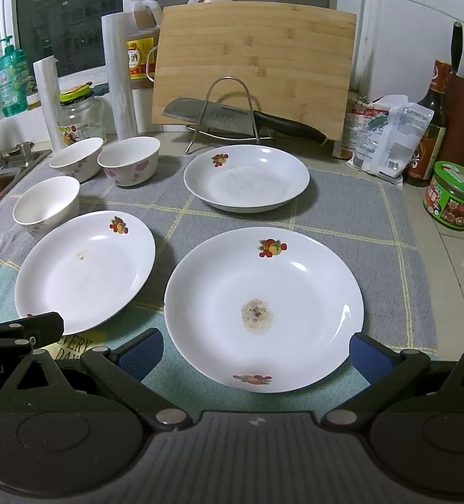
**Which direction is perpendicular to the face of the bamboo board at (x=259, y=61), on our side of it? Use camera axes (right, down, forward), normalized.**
[-0.21, 0.44, -0.87]

